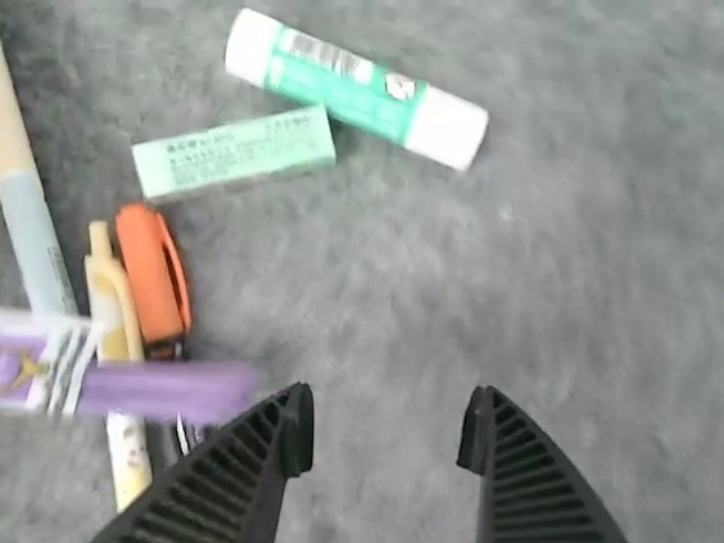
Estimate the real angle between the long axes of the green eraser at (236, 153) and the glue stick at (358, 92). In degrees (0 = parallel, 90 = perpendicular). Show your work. Ends: right (331, 132); left (137, 174)
Axis, left to right (right, down, forward): (0.97, -0.23, 0.10)
Other ends: right (478, 145); left (229, 34)
Other axis, left to right: (0.92, 0.39, 0.01)
Result: 37°
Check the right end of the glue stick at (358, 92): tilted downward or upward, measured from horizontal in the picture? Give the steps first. Ends: right (478, 145); left (229, 34)
Result: downward
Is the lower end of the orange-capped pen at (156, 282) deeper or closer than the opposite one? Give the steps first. Ends: lower (174, 359); upper (138, 202)
Axis, upper to lower (right, down, forward): (0.23, 0.97, -0.09)
Result: closer
